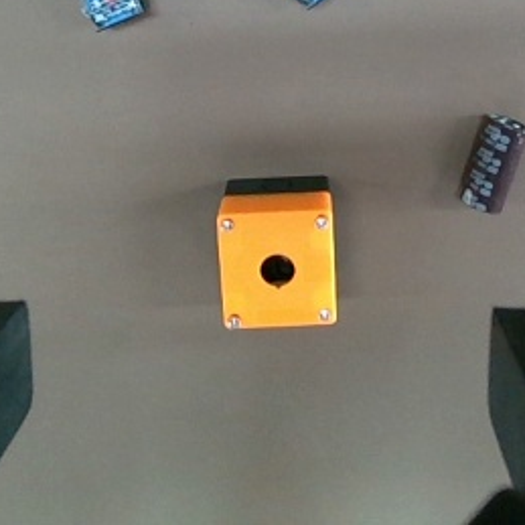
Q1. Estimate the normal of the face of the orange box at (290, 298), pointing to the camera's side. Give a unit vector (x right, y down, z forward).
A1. [-0.06, 0.42, -0.90]

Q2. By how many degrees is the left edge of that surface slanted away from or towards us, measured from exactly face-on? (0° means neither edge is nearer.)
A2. Away by 2 degrees.

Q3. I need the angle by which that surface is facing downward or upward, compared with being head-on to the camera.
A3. Down by 27 degrees.

